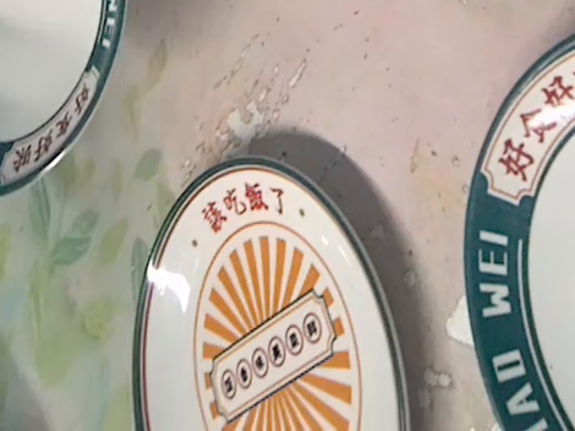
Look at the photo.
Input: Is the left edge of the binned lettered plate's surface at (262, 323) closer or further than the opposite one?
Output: further
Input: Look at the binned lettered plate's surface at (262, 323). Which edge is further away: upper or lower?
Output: lower
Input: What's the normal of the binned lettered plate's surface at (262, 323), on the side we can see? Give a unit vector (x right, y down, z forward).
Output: [-0.67, 0.11, -0.73]
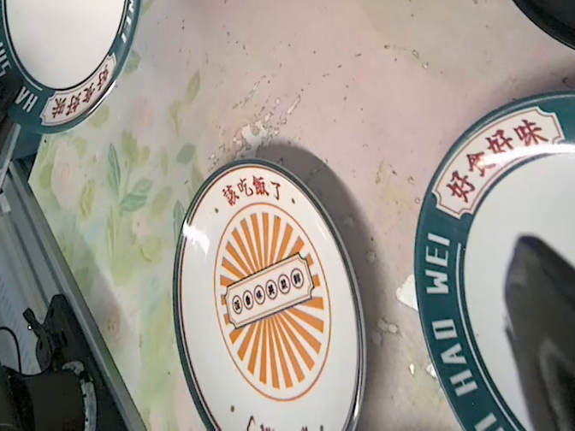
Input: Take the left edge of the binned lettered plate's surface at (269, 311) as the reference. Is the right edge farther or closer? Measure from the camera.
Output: closer
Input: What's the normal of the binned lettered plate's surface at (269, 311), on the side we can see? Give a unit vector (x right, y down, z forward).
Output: [-0.67, 0.07, -0.74]
